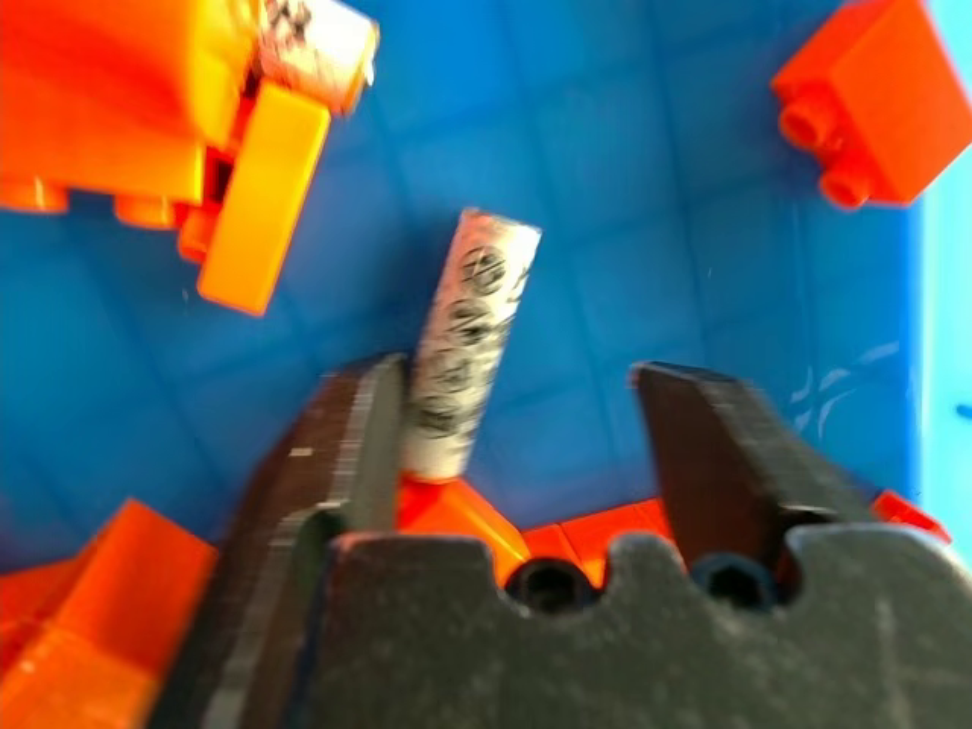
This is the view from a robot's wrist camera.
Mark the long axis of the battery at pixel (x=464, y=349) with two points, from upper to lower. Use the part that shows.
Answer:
(x=504, y=218) and (x=424, y=480)
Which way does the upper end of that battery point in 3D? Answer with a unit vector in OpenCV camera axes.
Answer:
(0.28, -0.88, -0.38)
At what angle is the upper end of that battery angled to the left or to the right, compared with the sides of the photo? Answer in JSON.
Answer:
{"direction": "right", "degrees": 17}
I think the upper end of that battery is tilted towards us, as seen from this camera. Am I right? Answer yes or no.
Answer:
yes
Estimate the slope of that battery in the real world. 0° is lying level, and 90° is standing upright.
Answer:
8°
